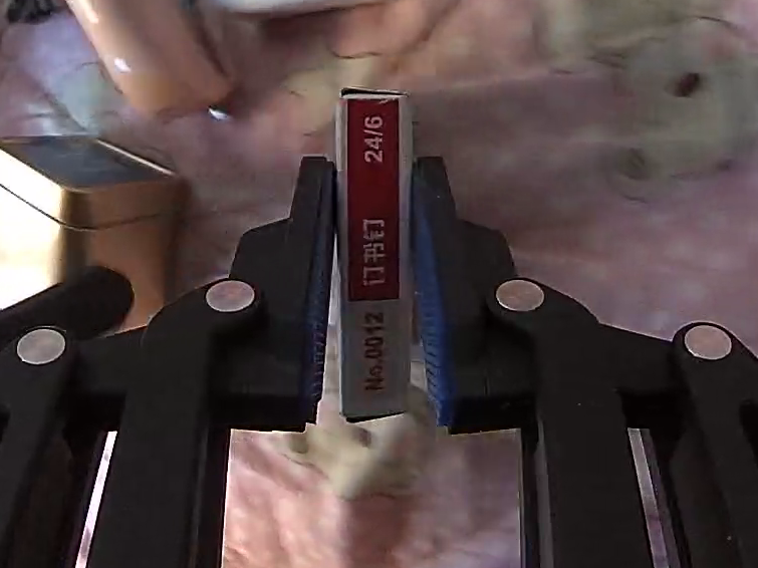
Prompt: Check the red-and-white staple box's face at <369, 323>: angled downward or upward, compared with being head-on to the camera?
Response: downward

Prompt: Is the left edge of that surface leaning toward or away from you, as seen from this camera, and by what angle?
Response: 12 degrees toward me

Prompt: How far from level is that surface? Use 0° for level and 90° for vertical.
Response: 33 degrees

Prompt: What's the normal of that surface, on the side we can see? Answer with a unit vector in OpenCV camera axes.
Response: x=0.21, y=0.33, z=-0.92

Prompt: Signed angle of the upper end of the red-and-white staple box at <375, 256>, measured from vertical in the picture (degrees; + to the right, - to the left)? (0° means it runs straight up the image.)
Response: -1

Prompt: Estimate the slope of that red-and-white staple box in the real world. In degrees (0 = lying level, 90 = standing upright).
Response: 1 degree

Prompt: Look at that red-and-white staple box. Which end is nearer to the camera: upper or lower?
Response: the upper end

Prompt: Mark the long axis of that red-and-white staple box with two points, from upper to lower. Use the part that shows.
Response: <372, 89> and <378, 422>

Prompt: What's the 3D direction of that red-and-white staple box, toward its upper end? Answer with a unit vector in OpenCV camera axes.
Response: x=-0.02, y=-0.96, z=-0.29

